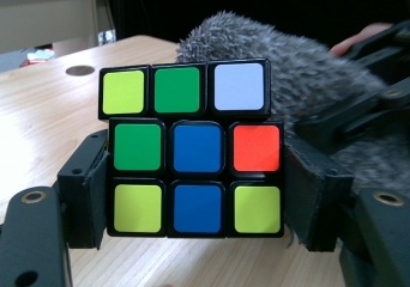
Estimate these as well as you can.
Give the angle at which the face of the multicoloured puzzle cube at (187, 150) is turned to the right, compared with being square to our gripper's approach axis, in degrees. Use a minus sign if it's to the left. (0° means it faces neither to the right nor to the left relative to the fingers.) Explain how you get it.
Normal (right, down, forward): (0.04, -0.08, -1.00)
Fingers: (-0.15, -0.32, 0.94)
Result: -7
